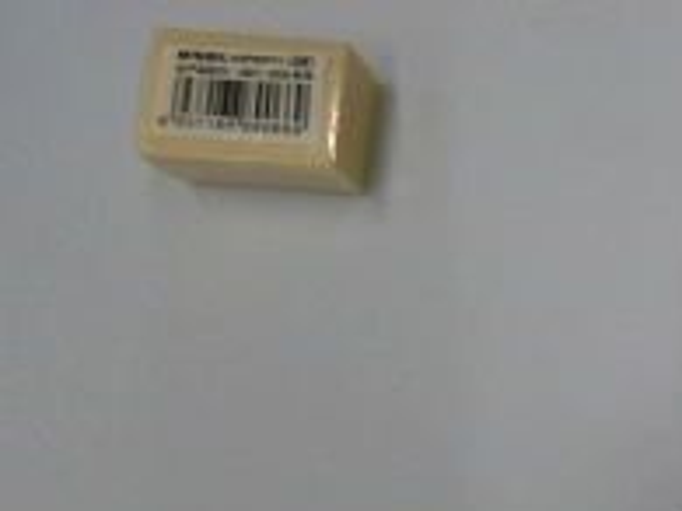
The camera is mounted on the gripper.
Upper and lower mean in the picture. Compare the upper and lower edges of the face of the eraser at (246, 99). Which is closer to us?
Lower

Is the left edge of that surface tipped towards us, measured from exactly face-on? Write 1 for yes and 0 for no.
0

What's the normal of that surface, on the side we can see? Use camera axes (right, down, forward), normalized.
(-0.42, -0.25, -0.87)

